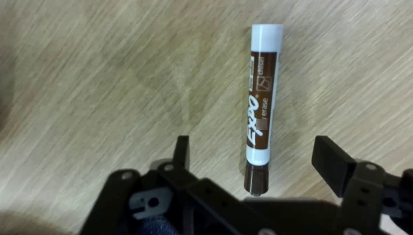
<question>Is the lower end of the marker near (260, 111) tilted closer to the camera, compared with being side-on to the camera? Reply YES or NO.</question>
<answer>NO</answer>
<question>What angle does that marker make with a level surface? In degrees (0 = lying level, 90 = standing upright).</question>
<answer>0 degrees</answer>
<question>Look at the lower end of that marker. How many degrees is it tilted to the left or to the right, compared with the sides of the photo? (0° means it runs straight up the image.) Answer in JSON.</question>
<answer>{"direction": "left", "degrees": 4}</answer>
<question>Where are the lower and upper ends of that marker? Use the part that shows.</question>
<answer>(254, 195) and (266, 24)</answer>
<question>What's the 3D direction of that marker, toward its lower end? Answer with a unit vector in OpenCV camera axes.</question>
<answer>x=0.02, y=0.94, z=0.35</answer>
